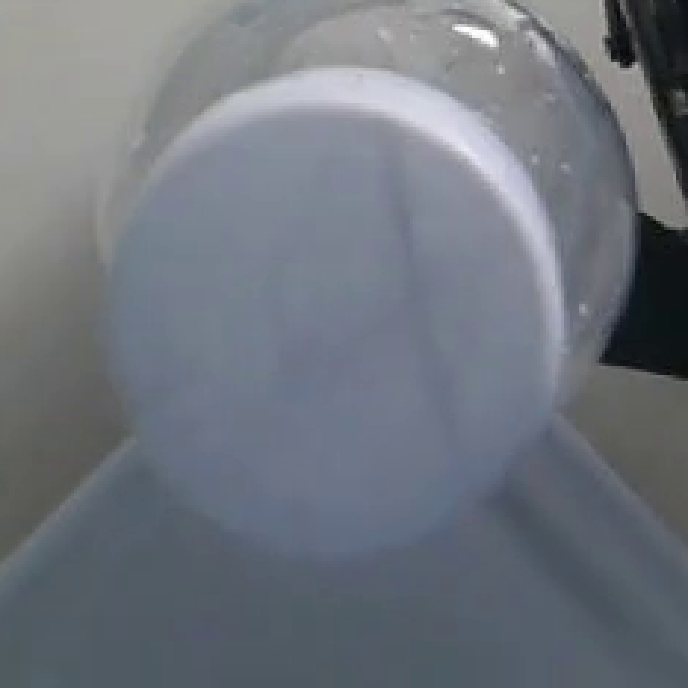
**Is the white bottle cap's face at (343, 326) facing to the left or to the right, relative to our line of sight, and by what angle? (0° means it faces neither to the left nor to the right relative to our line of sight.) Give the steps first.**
Normal (right, down, forward): (-0.03, 0.22, -0.97)
Result: 2 deg to the left.

